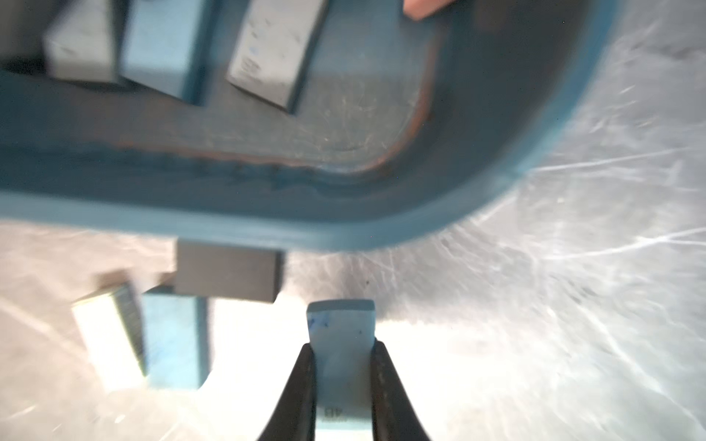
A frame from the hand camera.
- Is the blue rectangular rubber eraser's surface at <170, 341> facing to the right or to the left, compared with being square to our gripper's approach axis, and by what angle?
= 0 deg
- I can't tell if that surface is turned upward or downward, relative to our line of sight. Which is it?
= Down
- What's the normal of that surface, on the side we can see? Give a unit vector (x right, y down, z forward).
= (0.02, 0.15, -0.99)
